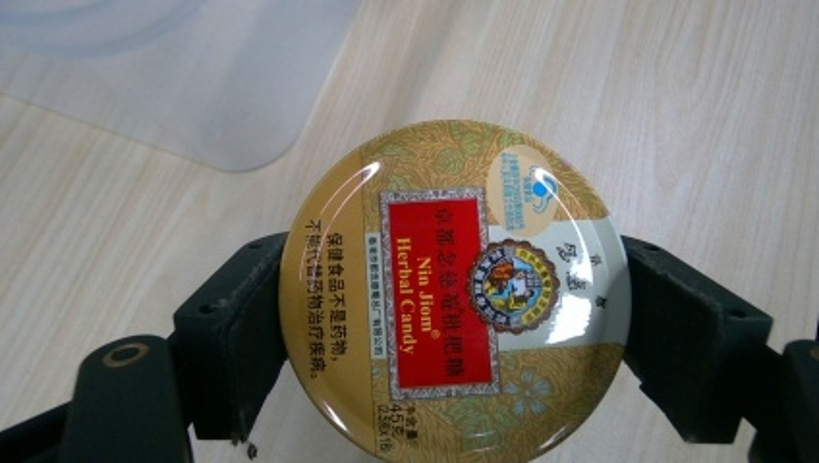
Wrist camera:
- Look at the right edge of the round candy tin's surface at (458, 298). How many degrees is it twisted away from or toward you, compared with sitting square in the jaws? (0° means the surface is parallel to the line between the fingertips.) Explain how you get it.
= Normal (right, down, forward): (0.00, -0.09, -1.00)
Line between the fingertips: (1.00, 0.00, 0.00)
Result: 0 degrees.
